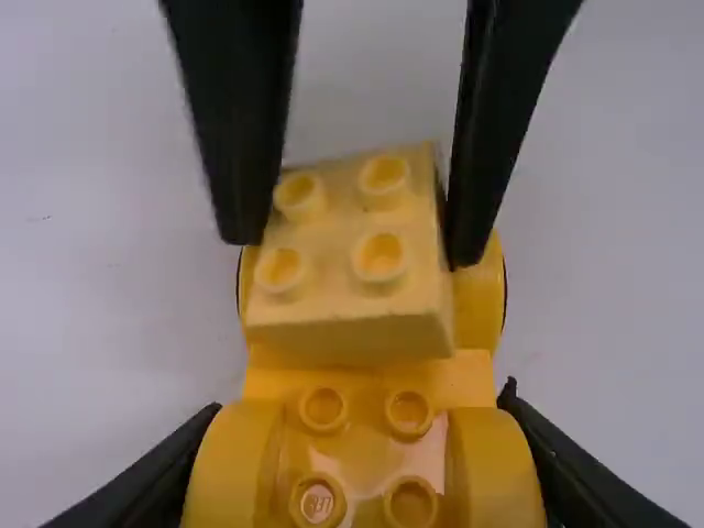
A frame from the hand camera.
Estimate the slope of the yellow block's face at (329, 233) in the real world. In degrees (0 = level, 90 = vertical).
13 degrees
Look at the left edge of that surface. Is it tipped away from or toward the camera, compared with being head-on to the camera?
away from the camera
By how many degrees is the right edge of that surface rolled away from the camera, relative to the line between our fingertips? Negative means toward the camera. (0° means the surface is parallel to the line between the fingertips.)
-13
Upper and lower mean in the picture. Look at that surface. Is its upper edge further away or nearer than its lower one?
further away
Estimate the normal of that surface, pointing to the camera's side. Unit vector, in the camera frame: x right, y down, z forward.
[-0.24, -0.51, -0.83]
